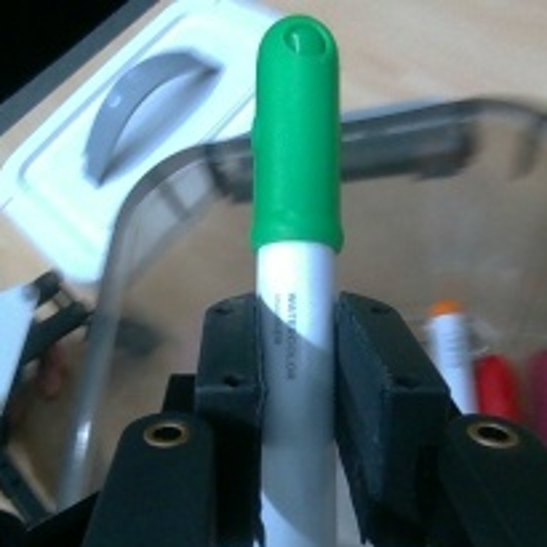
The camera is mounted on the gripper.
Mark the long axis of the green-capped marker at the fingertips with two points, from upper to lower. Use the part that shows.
(297, 16) and (300, 249)

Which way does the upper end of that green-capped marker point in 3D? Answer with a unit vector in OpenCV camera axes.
[-0.01, -0.98, 0.17]

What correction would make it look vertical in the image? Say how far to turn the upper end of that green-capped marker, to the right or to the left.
turn it to the right by 1°

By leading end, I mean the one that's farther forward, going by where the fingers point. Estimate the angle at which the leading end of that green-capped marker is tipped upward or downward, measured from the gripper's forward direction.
upward by 67°

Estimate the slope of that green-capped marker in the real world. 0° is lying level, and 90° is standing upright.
19°

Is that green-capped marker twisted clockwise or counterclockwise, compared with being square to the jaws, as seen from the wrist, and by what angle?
0°

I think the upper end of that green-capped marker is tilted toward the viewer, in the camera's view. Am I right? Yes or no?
no

